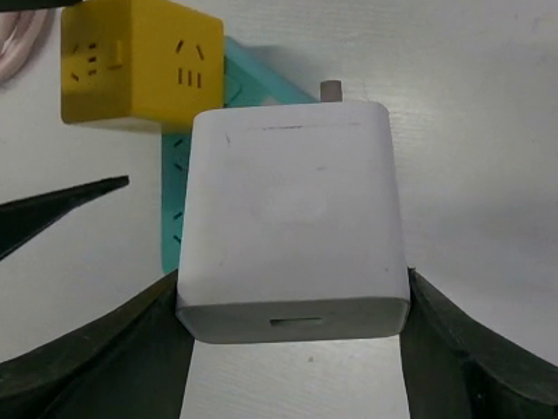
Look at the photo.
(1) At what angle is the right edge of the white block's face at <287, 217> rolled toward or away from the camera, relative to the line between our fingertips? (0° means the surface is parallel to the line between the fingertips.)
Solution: 3 degrees toward.
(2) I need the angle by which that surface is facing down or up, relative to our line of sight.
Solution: 25 degrees up.
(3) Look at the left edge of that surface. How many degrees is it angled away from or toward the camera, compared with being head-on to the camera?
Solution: 7 degrees away.
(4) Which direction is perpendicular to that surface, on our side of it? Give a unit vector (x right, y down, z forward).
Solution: x=-0.12, y=-0.43, z=-0.89
